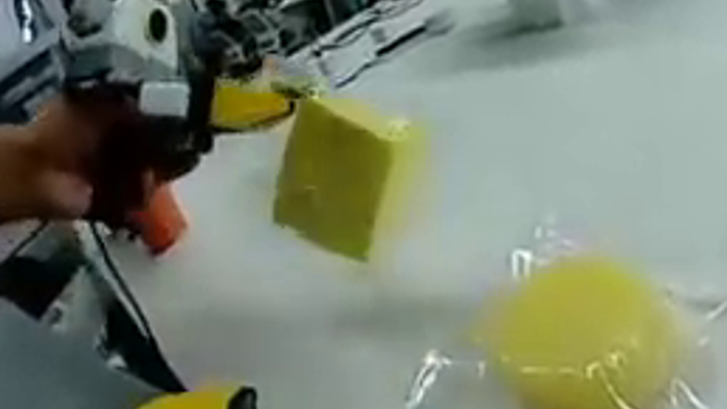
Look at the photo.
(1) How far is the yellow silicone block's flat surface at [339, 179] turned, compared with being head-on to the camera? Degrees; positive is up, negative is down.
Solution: -12
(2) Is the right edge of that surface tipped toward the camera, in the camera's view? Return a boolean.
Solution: true
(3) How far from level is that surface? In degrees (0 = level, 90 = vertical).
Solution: 67°
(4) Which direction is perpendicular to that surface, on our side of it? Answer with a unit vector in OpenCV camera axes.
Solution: x=-0.51, y=0.21, z=-0.83
